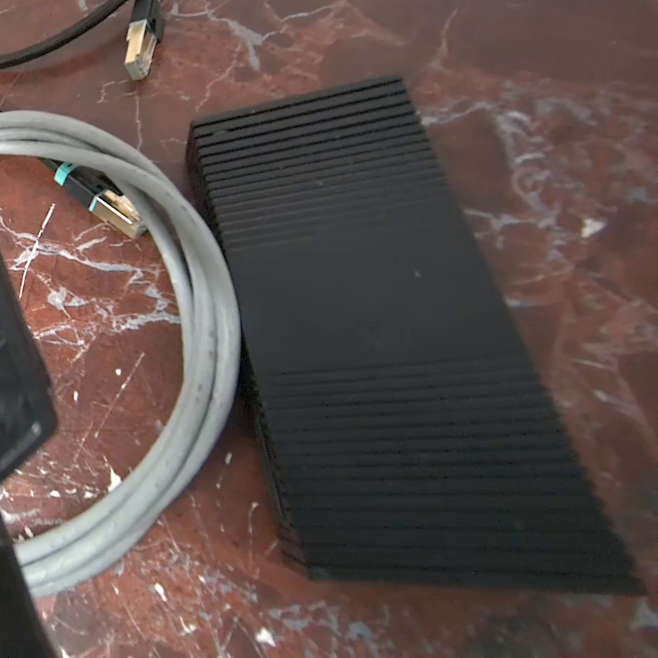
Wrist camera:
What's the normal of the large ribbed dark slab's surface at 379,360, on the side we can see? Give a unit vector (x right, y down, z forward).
[0.26, -0.23, -0.94]
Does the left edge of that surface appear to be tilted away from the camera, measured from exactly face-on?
No.
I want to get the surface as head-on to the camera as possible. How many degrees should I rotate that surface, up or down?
Turn it 12 deg down.
